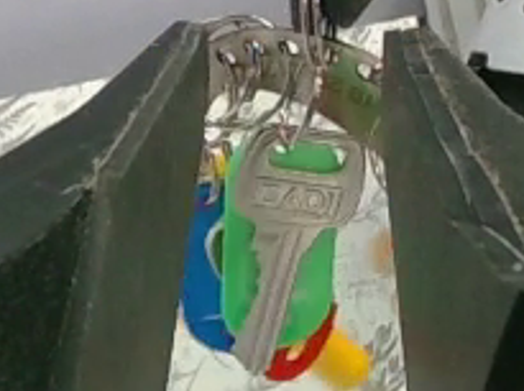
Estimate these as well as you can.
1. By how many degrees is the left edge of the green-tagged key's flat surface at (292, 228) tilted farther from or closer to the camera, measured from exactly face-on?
farther by 2°
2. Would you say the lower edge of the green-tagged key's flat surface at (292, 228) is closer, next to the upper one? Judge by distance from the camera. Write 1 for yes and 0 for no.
0
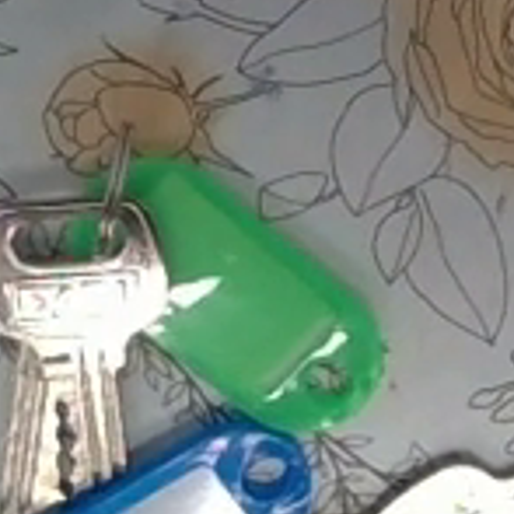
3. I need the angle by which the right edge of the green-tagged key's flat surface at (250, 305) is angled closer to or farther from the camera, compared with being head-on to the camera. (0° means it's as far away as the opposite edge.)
farther by 2°
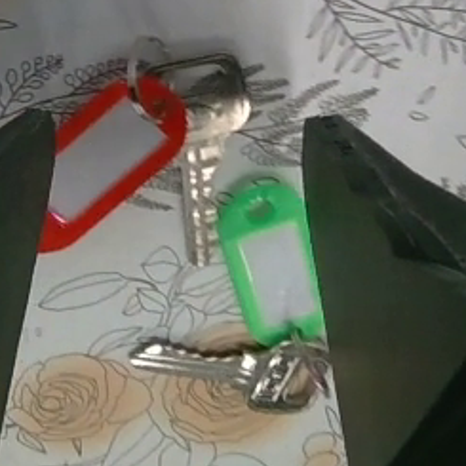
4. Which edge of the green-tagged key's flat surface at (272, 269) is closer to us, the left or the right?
left
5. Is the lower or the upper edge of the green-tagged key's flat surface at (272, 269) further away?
lower
